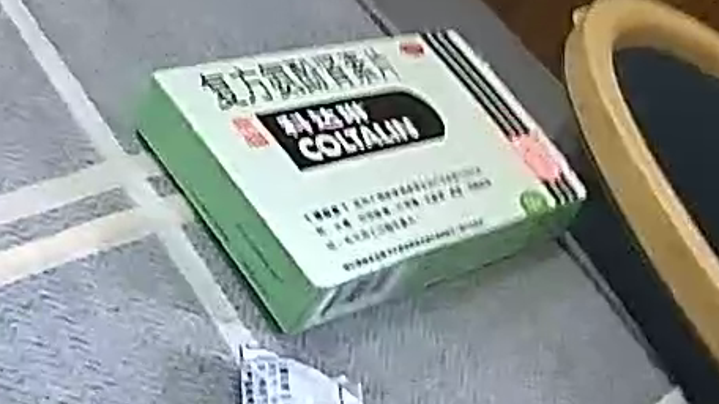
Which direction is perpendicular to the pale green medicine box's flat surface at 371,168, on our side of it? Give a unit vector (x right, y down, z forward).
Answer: x=0.47, y=-0.65, z=-0.59
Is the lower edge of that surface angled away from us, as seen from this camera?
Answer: Nope
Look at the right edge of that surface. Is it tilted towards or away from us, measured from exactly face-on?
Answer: Away from us
